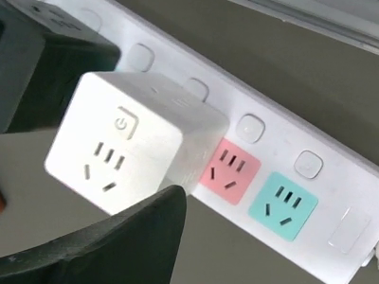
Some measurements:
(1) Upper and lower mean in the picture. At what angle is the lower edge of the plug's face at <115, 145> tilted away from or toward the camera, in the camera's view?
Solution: Away by 11°.
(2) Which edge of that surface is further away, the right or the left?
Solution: Left.
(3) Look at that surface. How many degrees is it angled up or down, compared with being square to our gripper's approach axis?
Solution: Up by 41°.
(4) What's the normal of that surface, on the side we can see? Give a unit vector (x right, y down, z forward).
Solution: (-0.44, 0.15, -0.89)
